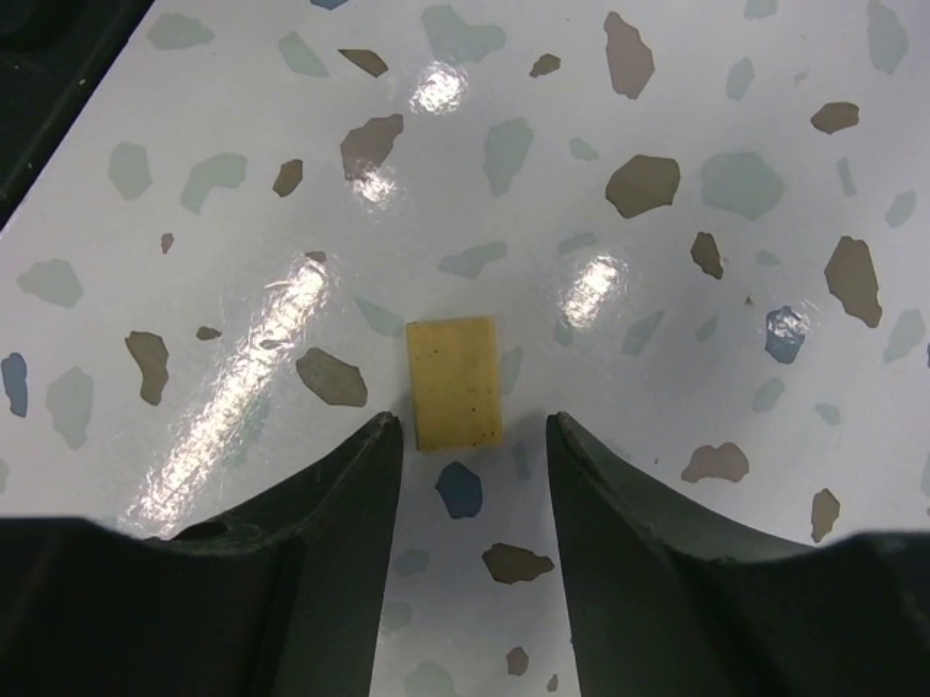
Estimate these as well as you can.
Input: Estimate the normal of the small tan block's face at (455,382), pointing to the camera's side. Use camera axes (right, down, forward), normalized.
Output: [0.05, 0.05, -1.00]
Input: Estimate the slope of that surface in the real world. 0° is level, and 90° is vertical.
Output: 0°.
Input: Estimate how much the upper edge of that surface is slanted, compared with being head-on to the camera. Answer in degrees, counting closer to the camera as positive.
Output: 6
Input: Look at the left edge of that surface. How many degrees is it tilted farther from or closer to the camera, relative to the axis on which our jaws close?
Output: 4° closer.
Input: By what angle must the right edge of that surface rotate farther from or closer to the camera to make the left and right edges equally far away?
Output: Turn it 2° closer to the camera.
